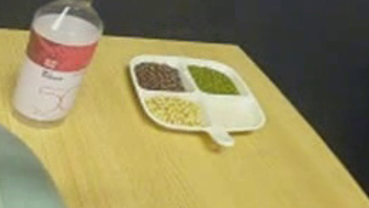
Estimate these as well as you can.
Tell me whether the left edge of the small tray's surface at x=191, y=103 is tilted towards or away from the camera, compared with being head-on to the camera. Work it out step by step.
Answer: Normal (right, down, forward): (0.34, -0.71, -0.62)
Result: Towards the camera.
